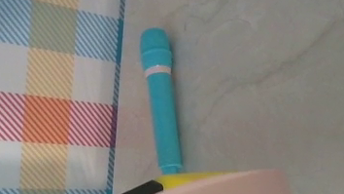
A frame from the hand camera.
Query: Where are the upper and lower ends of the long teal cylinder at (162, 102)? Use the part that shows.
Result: (151, 28) and (173, 173)
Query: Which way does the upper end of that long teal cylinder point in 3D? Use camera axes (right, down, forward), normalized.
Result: [-0.15, -0.93, 0.34]
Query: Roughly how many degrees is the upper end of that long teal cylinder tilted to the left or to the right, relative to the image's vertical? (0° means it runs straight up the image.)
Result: 9 degrees left
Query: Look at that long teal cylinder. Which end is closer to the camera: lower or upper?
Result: Lower
